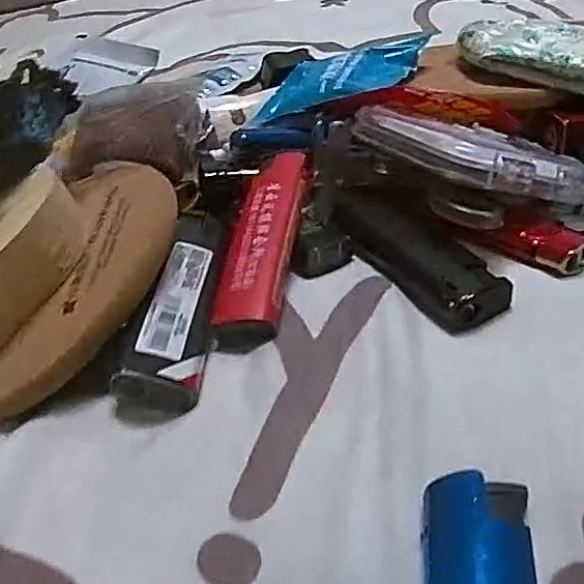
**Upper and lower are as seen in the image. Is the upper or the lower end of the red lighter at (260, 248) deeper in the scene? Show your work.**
Ends: upper (290, 148); lower (235, 349)
Axis, lower to upper (right, down, forward): x=0.14, y=-0.75, z=0.65
Result: The upper end

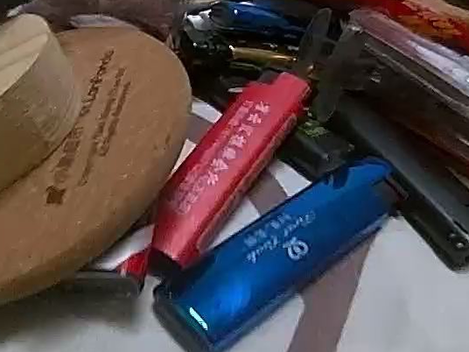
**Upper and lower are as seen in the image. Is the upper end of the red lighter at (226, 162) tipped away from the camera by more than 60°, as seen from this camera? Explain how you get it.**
Ends: upper (292, 70); lower (162, 256)
Axis, lower to upper (right, down, forward): x=0.46, y=-0.68, z=0.57
Result: No

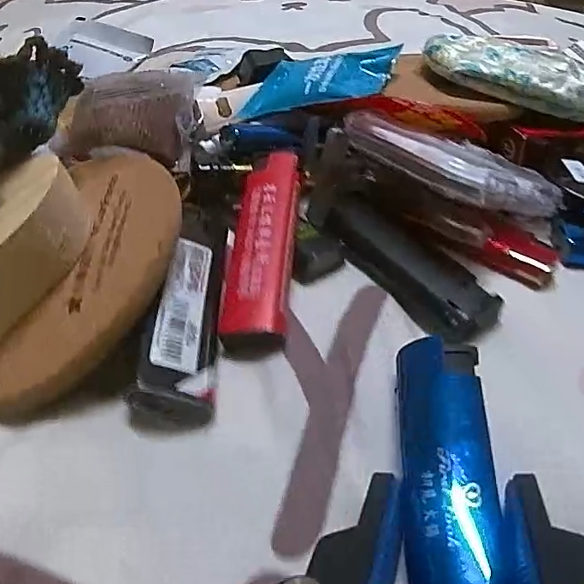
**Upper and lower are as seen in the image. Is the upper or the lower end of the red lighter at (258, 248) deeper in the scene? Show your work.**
Ends: upper (276, 149); lower (246, 349)
Axis, lower to upper (right, down, forward): x=0.05, y=-0.80, z=0.60
Result: The upper end

